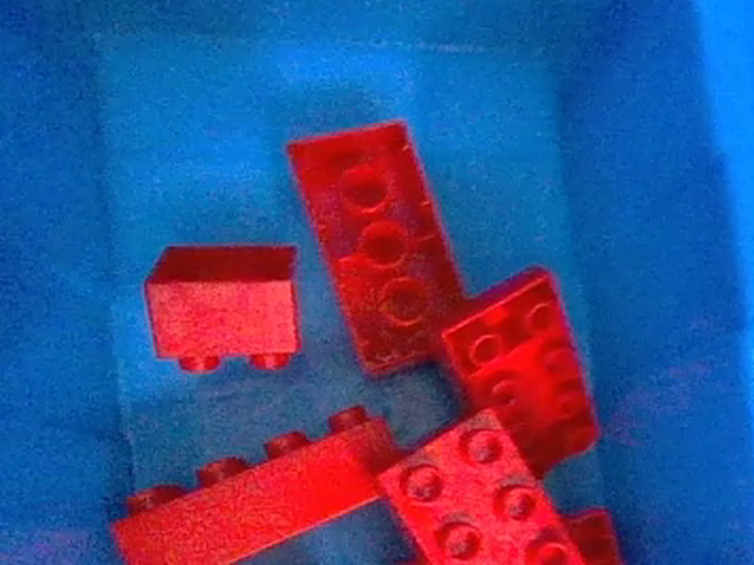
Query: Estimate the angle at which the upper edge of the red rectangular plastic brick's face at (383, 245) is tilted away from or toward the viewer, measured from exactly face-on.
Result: 12° away.
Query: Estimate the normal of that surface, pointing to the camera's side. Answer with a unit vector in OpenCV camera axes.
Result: (-0.03, -0.17, -0.99)
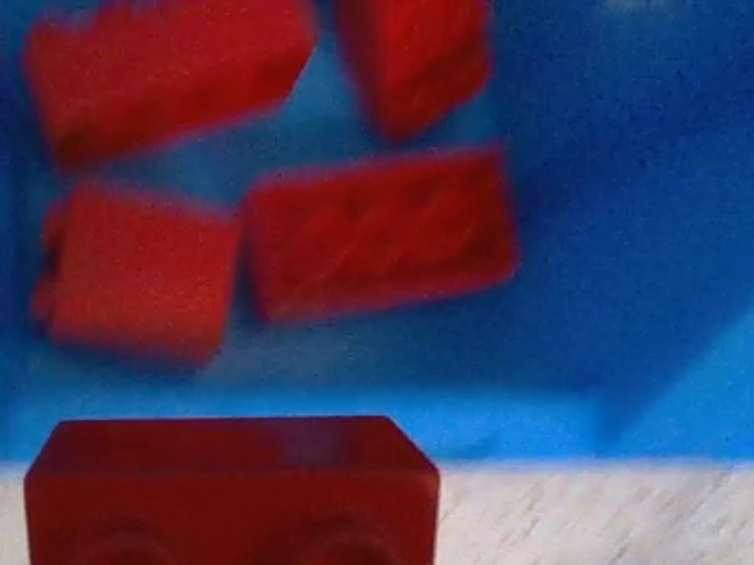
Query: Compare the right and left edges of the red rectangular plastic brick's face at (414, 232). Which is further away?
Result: Right.
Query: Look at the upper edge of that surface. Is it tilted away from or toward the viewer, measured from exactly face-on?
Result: Away.
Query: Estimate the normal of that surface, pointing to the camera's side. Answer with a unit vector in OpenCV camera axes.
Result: (0.36, -0.11, -0.92)
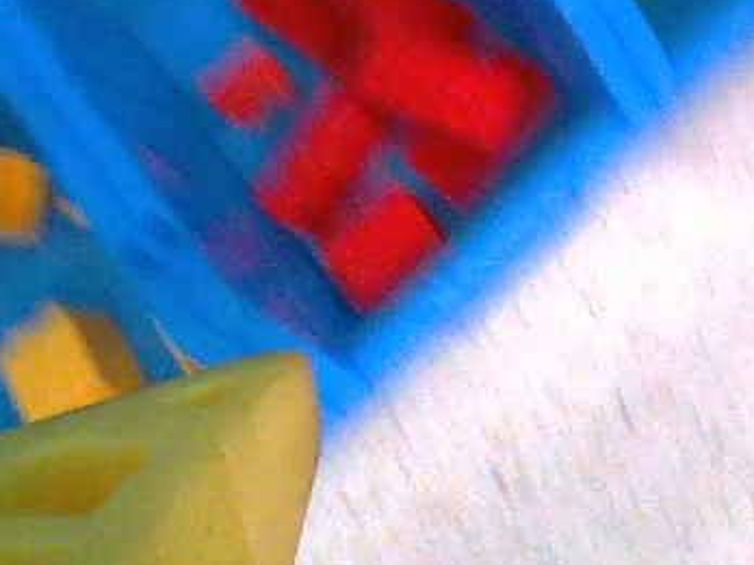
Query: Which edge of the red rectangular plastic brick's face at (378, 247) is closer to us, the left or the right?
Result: Right.
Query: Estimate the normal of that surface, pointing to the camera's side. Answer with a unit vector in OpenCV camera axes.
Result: (-0.30, -0.09, -0.95)
